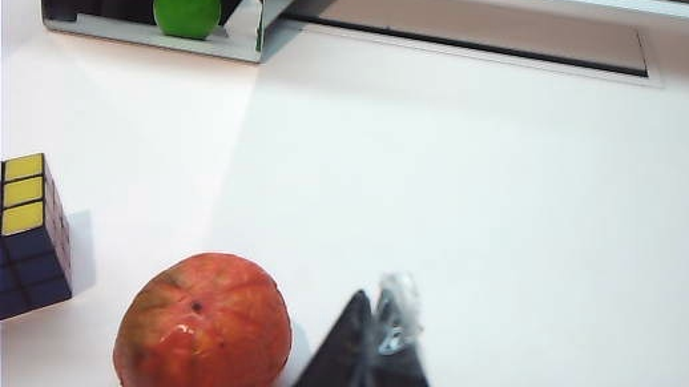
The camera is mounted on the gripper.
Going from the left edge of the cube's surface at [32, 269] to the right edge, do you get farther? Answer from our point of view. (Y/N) Y
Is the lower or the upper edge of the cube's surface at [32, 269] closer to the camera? upper
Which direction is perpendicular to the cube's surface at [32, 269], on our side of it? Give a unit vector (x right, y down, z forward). x=0.41, y=0.67, z=-0.62
